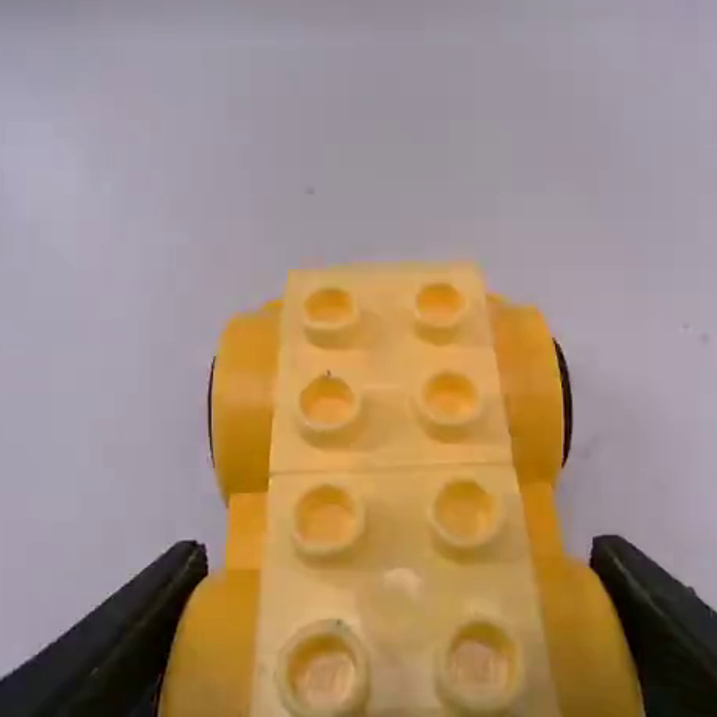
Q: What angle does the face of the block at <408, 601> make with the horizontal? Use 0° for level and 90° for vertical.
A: 1 deg
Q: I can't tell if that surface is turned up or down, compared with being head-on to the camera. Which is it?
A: up
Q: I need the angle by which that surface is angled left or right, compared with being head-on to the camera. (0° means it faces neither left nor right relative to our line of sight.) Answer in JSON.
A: {"direction": "none", "degrees": 0}
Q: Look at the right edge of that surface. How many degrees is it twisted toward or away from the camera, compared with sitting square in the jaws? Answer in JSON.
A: {"direction": "away", "degrees": 1}
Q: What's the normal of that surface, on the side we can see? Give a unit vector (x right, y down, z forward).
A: x=-0.06, y=-0.57, z=-0.82
